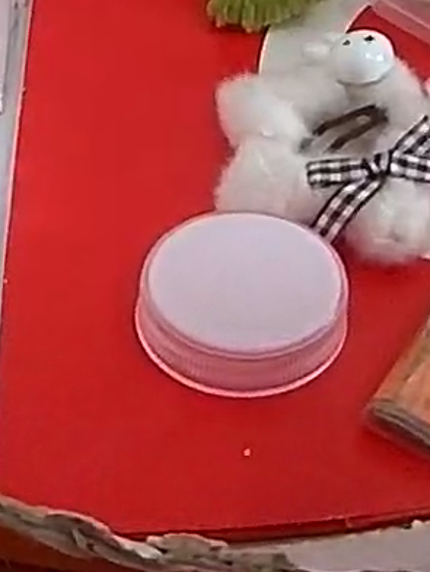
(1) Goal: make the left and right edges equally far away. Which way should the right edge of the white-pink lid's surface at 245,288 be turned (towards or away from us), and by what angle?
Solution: Turn it towards us by 6 deg
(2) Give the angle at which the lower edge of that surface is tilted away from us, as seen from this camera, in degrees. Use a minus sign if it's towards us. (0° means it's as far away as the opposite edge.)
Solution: -37
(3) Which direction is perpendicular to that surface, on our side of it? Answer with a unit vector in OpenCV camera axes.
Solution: [0.06, -0.61, -0.79]
